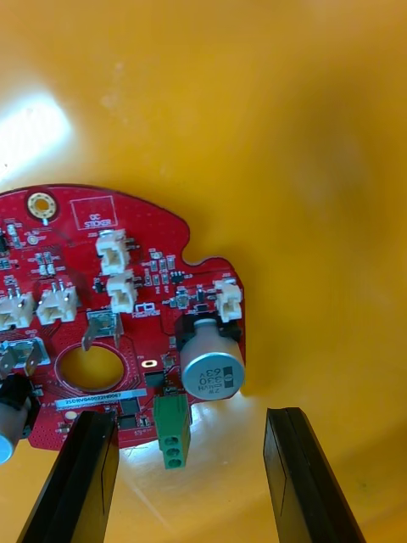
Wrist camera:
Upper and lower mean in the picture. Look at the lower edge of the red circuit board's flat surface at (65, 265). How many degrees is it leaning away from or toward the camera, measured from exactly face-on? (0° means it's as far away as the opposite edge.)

27 degrees away

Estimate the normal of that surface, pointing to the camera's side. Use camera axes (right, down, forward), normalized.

(0.13, 0.46, -0.88)

